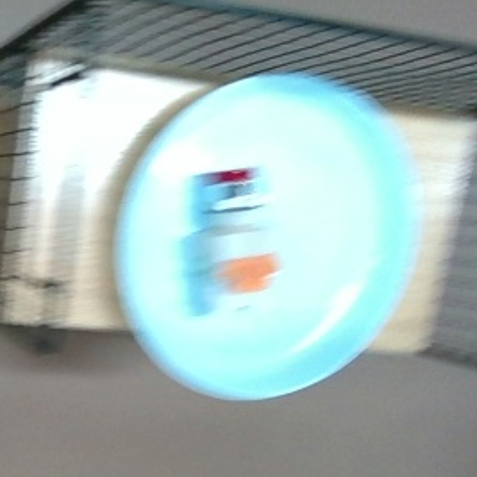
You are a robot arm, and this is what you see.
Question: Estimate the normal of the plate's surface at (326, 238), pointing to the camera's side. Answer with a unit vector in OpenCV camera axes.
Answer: [0.57, 0.11, -0.81]

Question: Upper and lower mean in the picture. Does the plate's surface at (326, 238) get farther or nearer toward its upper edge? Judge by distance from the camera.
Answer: nearer

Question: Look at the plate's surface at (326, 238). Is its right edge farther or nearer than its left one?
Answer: farther

